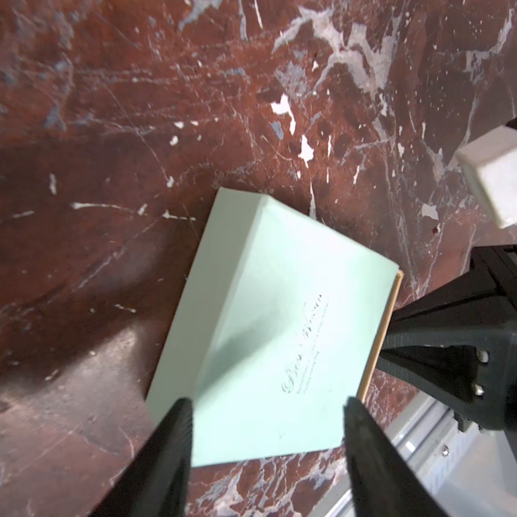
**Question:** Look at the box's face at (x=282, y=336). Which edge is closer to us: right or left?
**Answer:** The left edge.

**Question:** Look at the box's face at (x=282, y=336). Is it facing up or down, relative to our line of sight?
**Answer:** Down.

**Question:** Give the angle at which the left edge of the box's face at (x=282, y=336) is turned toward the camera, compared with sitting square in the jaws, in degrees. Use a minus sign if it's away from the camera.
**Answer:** 35

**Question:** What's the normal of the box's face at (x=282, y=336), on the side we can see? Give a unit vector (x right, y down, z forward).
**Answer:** [0.55, 0.20, -0.81]

